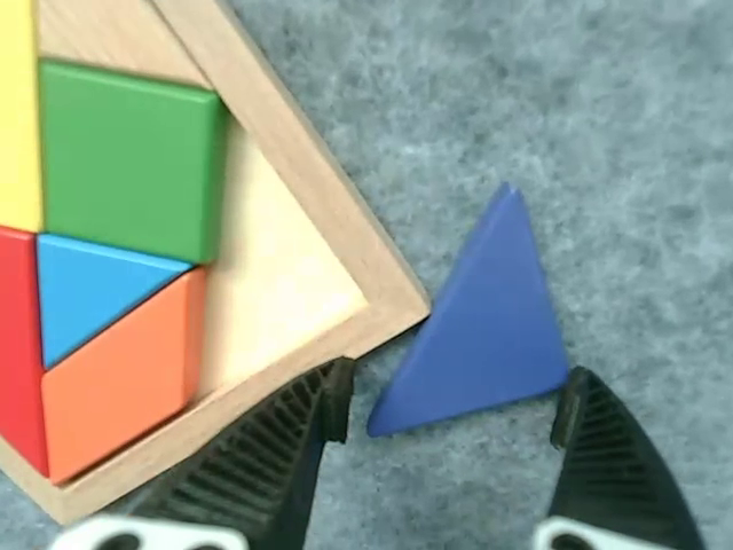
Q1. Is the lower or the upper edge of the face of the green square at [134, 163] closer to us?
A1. the upper edge

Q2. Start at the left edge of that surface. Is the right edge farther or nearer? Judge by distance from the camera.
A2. nearer

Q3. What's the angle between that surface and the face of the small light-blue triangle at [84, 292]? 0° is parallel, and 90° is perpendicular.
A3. 1°

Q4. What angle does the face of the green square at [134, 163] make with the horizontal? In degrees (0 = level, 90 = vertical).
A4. 1°

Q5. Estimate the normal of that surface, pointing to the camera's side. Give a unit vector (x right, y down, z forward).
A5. x=-0.11, y=0.37, z=-0.92

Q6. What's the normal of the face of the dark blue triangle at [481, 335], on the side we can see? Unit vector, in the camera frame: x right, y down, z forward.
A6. x=-0.12, y=0.35, z=-0.93

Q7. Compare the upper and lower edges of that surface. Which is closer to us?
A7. the upper edge

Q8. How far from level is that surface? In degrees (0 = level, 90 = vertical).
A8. 2°

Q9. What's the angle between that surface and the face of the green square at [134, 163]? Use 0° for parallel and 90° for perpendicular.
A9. 1°

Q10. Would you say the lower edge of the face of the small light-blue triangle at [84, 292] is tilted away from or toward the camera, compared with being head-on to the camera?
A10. away from the camera

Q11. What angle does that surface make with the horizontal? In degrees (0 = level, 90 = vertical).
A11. 1°

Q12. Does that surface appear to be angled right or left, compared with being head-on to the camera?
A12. left

